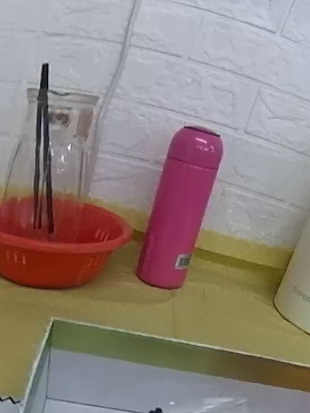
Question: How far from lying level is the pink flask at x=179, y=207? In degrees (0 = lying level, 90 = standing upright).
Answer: 87 degrees.

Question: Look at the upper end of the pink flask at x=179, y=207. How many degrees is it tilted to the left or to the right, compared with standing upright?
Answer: Right by 1 degree.

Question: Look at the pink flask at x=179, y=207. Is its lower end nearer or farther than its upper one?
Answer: Farther.

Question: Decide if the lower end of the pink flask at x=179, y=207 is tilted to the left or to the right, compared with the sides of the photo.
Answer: Left.

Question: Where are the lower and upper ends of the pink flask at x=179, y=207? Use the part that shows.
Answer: x=155, y=287 and x=206, y=128

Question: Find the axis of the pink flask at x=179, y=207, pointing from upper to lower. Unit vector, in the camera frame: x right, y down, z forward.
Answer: (-0.27, 0.94, 0.19)

